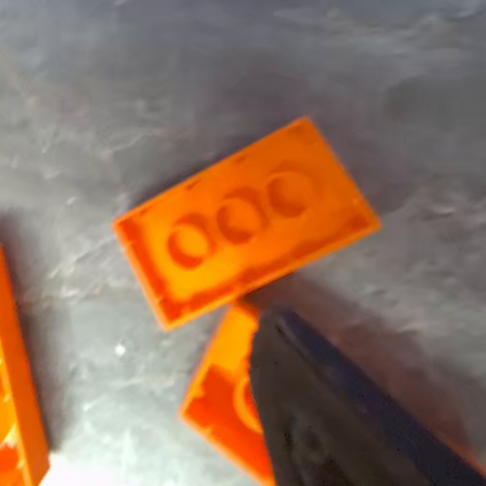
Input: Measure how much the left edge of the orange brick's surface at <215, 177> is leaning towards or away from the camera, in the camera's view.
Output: 5 degrees away
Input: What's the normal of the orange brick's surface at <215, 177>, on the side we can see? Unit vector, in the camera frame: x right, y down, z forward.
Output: (-0.05, 0.08, -1.00)
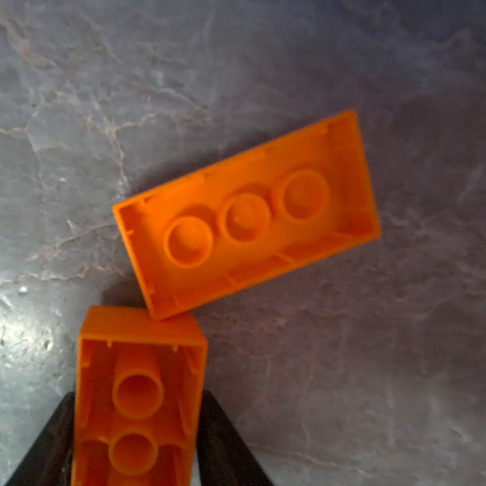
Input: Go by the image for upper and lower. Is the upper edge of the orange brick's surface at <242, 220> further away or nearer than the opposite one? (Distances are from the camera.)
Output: nearer
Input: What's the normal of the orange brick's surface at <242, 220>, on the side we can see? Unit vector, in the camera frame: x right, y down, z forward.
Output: (0.36, 0.21, -0.91)
